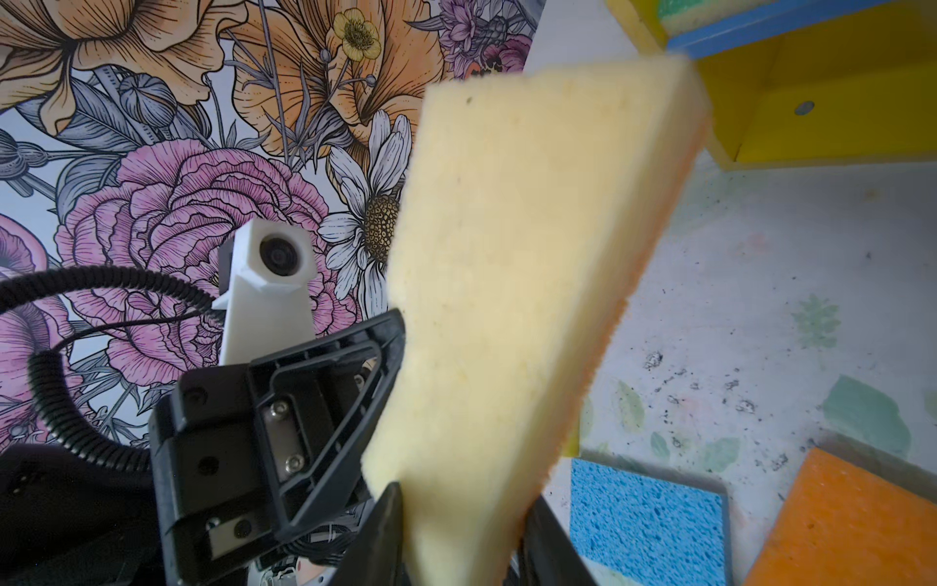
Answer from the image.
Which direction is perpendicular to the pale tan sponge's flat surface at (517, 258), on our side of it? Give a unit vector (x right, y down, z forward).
(-0.72, -0.05, -0.69)
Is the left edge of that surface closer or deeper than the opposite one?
Deeper.
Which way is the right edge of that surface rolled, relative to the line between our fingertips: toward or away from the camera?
Toward the camera.
